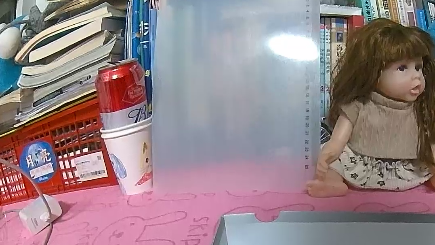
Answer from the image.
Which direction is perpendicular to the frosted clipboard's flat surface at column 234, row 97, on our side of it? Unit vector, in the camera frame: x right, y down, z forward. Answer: (-0.24, -0.11, -0.96)
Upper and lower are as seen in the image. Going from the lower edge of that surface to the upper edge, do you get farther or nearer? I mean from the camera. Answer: farther
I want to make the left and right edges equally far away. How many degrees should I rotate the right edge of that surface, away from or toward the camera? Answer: turn it 11° away from the camera
